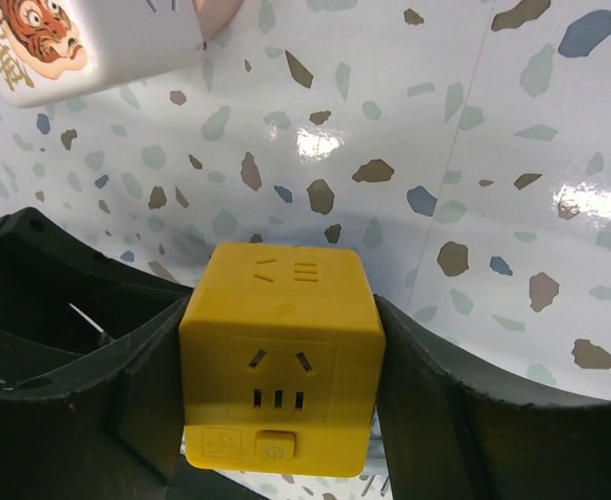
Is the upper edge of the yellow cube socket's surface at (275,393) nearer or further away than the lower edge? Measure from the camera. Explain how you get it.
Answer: Normal (right, down, forward): (0.04, 0.33, -0.94)
Result: nearer
